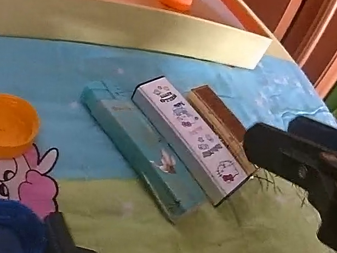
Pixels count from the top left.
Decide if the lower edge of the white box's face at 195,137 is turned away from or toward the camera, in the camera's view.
Toward.

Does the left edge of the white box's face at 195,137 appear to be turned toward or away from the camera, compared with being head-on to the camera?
Toward.

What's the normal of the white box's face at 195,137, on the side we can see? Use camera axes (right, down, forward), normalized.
x=0.41, y=-0.61, z=-0.68

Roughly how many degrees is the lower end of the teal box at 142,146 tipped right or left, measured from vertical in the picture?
37 degrees right.

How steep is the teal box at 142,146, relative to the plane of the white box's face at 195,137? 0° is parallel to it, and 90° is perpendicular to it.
0 degrees.

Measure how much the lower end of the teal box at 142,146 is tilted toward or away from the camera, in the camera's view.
17 degrees toward.

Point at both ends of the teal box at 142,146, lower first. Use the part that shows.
190,213 and 90,82

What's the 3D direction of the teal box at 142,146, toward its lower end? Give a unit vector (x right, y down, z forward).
x=0.63, y=0.73, z=-0.28

